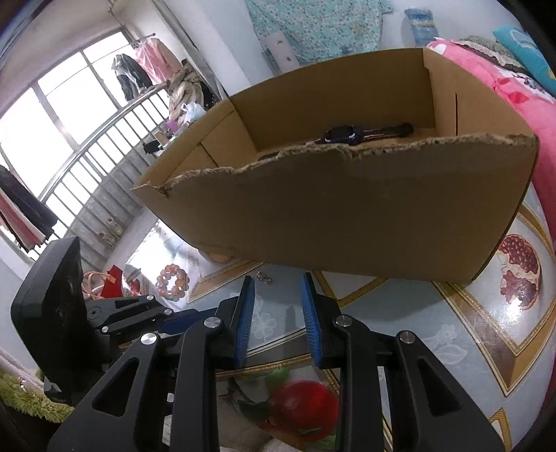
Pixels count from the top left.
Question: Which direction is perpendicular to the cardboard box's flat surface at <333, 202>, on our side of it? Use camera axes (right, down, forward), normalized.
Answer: (-0.34, 0.81, -0.48)

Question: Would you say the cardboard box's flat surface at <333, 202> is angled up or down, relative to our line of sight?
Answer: down

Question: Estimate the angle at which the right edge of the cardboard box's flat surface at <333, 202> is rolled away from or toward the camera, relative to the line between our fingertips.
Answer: 20° toward the camera

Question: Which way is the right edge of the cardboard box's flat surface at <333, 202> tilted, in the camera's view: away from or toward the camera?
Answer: toward the camera

